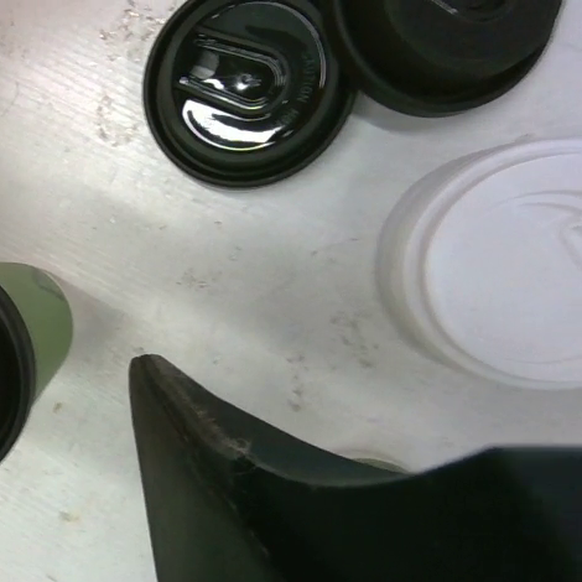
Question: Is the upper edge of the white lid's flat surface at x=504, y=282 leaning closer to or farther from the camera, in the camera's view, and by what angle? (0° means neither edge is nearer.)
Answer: 6° closer to the camera

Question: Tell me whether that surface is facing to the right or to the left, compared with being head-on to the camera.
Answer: to the right

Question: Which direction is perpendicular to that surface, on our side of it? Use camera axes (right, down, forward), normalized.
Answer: (0.07, 0.12, -0.99)

